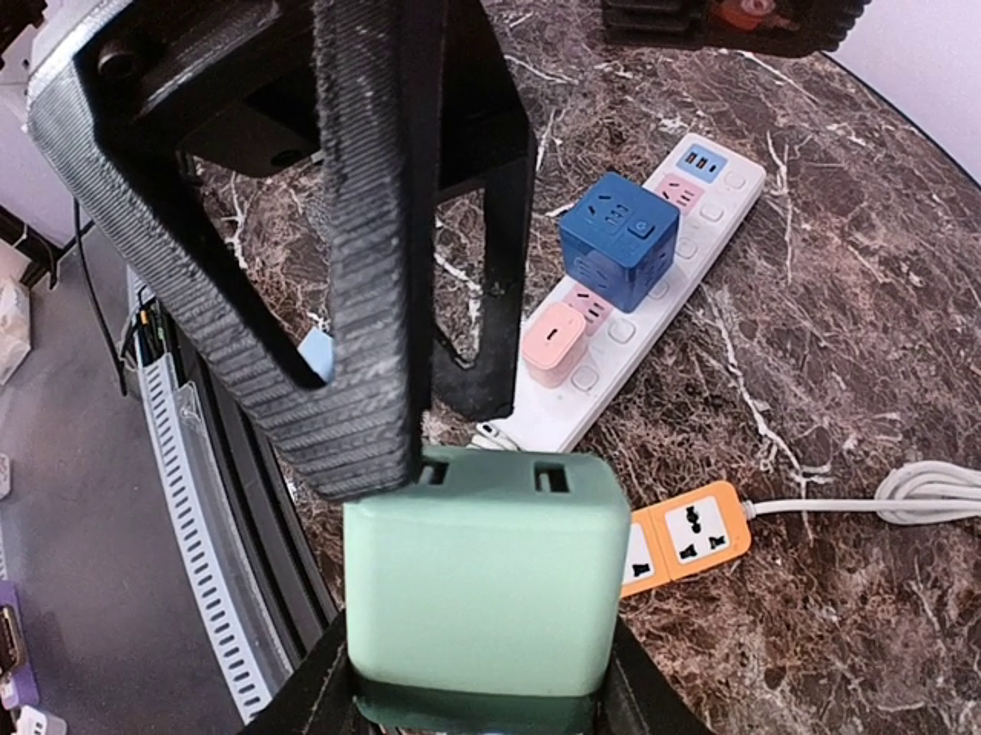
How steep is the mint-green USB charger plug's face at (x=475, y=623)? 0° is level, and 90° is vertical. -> 29°
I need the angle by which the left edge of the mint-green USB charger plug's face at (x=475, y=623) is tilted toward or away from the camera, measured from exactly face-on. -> 5° away
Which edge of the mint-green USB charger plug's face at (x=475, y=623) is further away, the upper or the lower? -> Lower
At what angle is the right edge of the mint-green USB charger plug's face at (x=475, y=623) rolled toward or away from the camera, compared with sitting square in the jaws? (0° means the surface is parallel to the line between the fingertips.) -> 3° toward
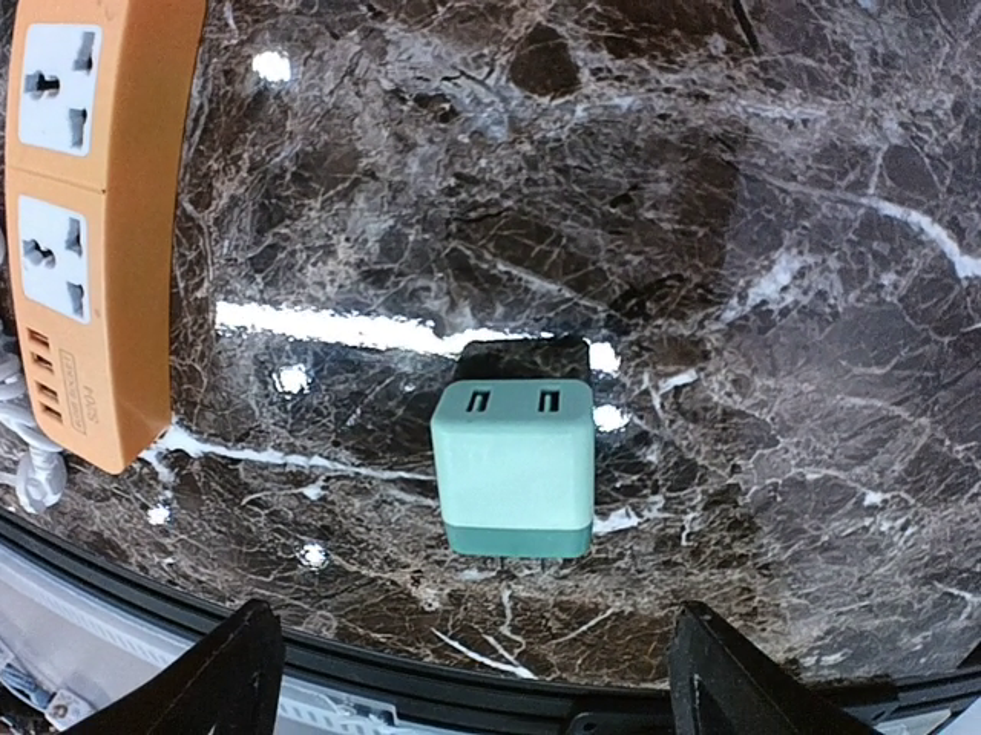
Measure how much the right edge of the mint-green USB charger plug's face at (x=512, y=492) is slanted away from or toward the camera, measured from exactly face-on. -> 8° toward
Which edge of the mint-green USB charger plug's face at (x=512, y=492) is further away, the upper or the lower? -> Lower
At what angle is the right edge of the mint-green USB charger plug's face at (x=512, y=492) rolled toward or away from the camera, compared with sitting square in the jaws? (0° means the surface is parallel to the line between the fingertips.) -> 10° toward
